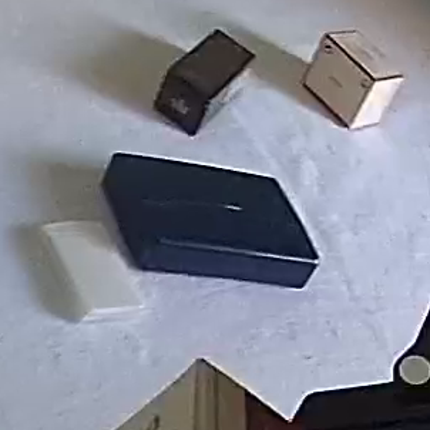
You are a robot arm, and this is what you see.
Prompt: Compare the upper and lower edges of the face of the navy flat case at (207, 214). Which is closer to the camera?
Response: Lower.

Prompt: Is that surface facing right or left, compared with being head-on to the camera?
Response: Right.

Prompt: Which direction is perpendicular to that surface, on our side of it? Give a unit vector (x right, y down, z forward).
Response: [0.45, -0.67, -0.58]

